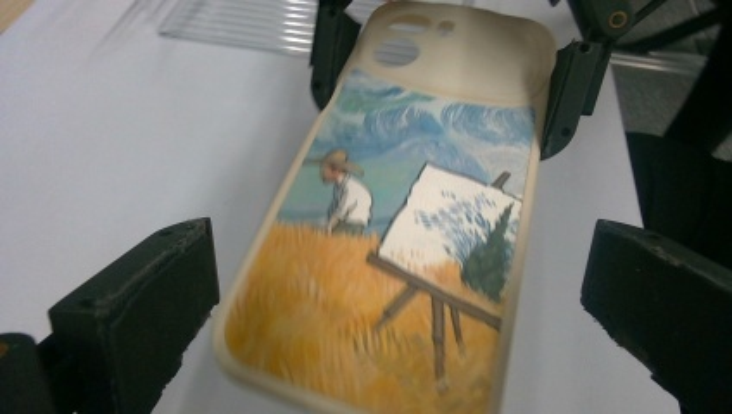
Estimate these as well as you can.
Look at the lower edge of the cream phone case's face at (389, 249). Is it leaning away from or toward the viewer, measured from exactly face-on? toward the viewer
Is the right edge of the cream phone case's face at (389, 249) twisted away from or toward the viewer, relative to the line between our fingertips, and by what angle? 0 degrees
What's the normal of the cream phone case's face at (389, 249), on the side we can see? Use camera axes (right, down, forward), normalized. [0.00, -0.42, -0.91]
